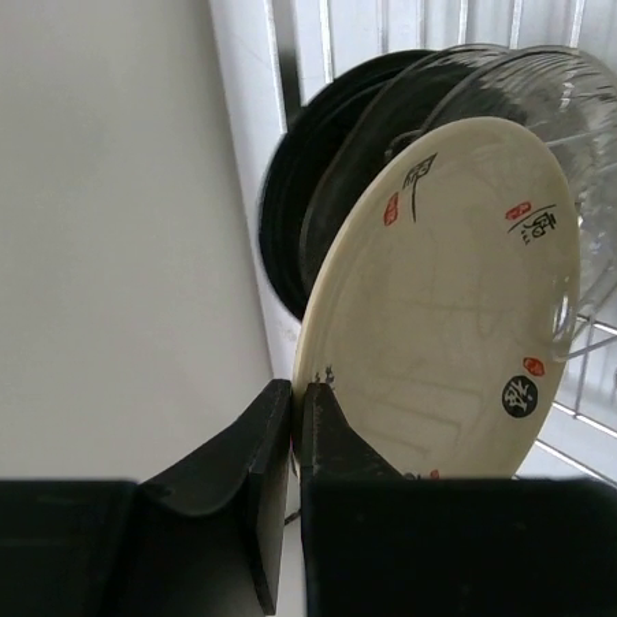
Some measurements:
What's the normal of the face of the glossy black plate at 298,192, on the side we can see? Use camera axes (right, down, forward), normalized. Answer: x=0.16, y=0.47, z=-0.87
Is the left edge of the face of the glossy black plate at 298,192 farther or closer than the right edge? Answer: closer
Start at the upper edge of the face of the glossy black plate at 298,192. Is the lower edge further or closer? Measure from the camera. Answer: further
